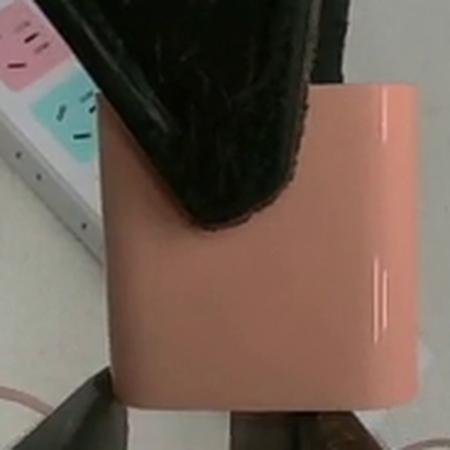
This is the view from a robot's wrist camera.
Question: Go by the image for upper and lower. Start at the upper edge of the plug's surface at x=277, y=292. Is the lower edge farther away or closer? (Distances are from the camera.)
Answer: farther away

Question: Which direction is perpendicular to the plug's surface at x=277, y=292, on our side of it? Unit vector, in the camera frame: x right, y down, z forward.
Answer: (-0.03, 0.09, -1.00)

